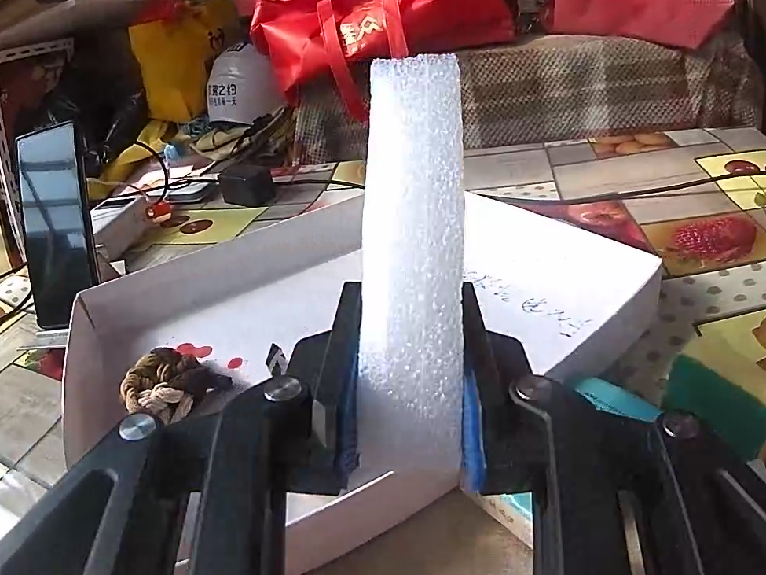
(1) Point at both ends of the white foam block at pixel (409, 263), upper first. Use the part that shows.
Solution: (412, 54) and (406, 471)
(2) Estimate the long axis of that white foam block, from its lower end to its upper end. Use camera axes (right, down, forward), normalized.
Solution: x=0.03, y=-0.98, z=0.21
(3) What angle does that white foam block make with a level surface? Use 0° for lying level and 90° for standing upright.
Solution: 44°
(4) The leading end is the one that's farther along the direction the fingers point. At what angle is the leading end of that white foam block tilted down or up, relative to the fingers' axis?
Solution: 49° up
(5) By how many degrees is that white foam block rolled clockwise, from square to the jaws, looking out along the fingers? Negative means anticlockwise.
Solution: 1
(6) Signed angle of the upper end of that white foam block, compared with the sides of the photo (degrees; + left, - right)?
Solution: -1
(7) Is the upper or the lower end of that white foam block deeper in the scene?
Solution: the upper end
